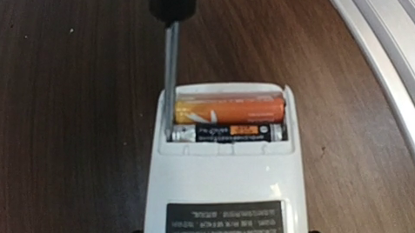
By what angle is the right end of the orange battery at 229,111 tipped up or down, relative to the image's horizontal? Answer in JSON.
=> {"direction": "up", "degrees": 1}
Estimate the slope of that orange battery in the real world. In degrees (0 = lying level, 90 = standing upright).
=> 5°
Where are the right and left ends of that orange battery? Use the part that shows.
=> 284,110 and 175,111
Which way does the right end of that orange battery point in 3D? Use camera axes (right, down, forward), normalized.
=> (1.00, -0.01, -0.09)
